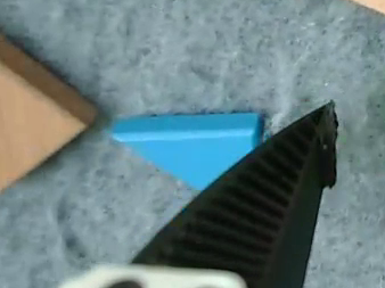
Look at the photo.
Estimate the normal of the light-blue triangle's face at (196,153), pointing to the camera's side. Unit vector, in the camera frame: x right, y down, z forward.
[-0.19, 0.64, -0.75]

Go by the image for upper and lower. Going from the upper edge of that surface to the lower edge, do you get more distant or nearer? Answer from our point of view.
more distant

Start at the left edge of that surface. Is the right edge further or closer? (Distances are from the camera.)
closer

